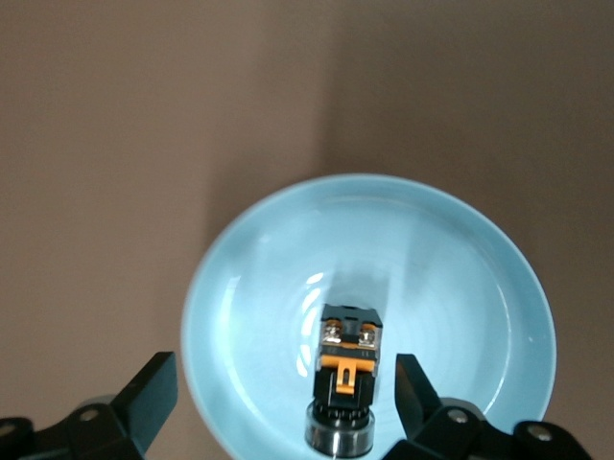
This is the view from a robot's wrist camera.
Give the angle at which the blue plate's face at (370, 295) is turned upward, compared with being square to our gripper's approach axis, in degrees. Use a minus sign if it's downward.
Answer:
-6
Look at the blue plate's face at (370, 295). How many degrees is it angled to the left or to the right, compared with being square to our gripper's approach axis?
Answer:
7° left
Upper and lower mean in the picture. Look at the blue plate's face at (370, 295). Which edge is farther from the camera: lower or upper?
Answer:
lower
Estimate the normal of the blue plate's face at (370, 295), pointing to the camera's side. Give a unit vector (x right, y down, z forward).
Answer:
(-0.12, 0.19, -0.97)
